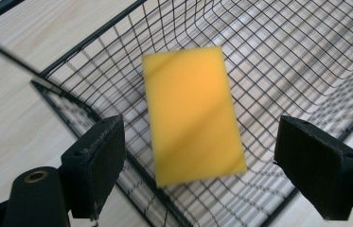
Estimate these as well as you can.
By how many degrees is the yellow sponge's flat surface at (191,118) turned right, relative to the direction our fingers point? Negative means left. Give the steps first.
Normal (right, down, forward): [-0.04, -0.22, -0.97]
Fingers: [0.03, -0.30, 0.95]
Result: -1
